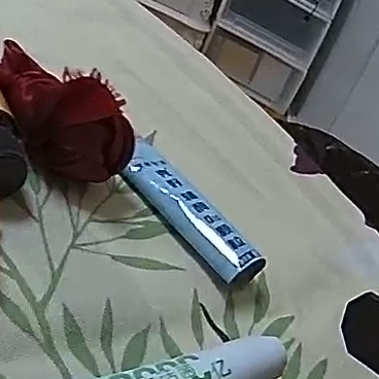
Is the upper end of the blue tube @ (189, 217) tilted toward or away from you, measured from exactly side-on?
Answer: away from me
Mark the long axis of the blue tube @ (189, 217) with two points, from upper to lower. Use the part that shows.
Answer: (125, 153) and (251, 283)
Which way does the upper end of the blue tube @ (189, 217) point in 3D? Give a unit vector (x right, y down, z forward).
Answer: x=-0.65, y=-0.59, z=0.48
